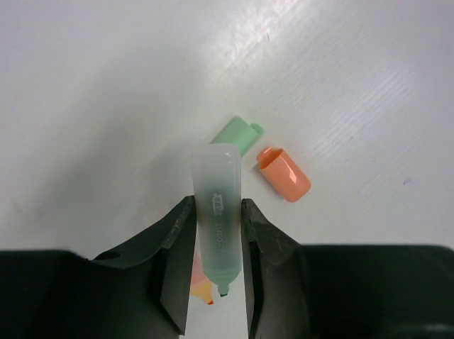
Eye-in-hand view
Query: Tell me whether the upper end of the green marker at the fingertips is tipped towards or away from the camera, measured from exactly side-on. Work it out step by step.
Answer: Ends: upper <214, 144>; lower <223, 296>
Axis, lower to upper (right, down, forward): [-0.04, -0.93, -0.36]
Result: towards the camera
